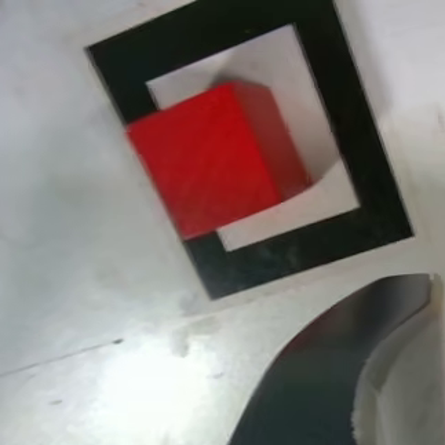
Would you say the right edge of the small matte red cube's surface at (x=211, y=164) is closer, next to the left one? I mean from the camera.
yes
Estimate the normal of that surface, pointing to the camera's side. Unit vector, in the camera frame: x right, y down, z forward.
(-0.42, 0.23, -0.88)
